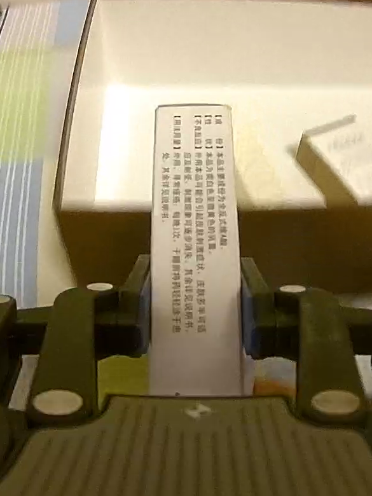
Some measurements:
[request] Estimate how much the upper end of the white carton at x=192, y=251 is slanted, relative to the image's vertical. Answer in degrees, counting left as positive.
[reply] 0
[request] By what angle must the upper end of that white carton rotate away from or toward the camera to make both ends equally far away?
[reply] turn it 18 degrees toward the camera
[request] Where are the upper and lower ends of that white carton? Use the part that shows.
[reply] x=191, y=104 and x=194, y=397
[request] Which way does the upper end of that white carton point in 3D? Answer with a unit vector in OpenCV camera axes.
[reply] [0.00, -0.96, 0.29]
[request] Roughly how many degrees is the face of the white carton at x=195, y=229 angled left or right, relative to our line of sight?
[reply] 1 degree left
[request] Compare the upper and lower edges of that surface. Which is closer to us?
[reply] lower
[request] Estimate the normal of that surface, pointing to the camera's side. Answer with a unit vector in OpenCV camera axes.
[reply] [-0.04, -0.30, -0.95]
